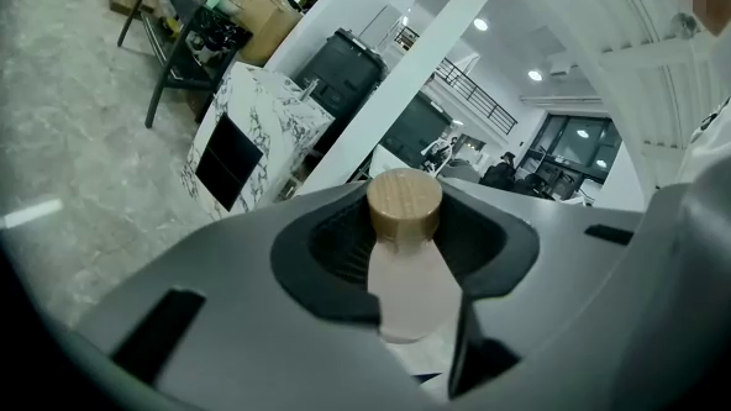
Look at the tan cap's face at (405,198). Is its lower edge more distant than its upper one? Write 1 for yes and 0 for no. 0
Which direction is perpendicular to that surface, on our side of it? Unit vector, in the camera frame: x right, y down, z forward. x=-0.15, y=-0.42, z=-0.89
